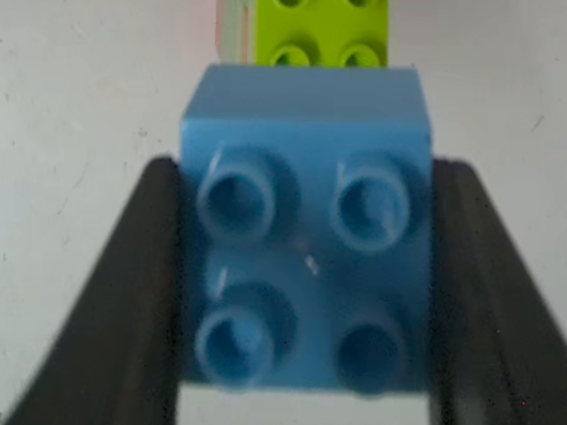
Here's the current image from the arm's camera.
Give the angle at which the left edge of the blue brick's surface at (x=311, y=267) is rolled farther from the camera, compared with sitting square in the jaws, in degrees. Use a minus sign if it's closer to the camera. -1
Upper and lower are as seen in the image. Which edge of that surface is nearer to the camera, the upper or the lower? upper
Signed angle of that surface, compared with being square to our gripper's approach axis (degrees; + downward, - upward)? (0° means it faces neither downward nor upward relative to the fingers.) -31
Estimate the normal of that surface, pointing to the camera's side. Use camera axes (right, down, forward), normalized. (-0.02, 0.41, -0.91)
